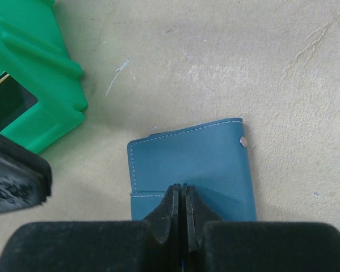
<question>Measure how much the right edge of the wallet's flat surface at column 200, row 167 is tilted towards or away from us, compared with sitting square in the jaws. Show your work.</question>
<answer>Normal (right, down, forward): x=-0.43, y=-0.10, z=-0.89
Line between the fingertips: x=1.00, y=0.00, z=-0.06
Result: 22° towards</answer>
